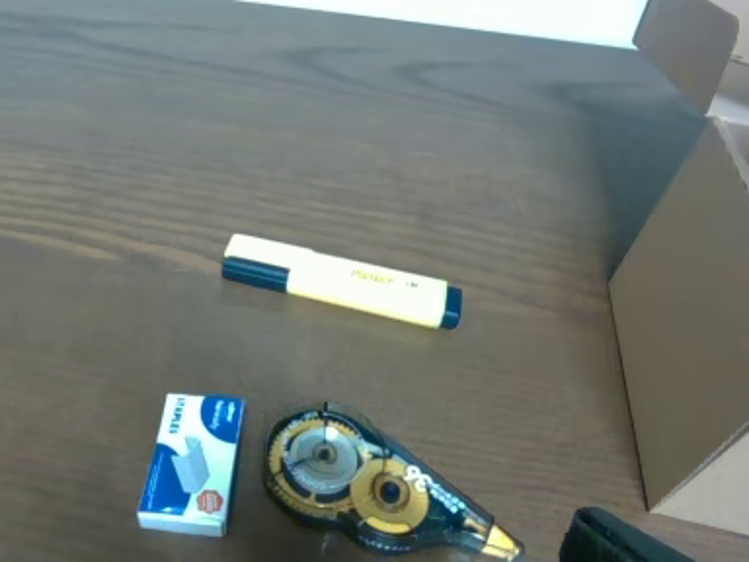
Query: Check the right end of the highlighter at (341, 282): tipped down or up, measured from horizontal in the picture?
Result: Down
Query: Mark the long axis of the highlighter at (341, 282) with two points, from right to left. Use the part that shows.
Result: (461, 312) and (224, 254)
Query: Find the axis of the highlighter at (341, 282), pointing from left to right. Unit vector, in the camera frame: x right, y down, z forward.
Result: (0.97, 0.24, 0.02)
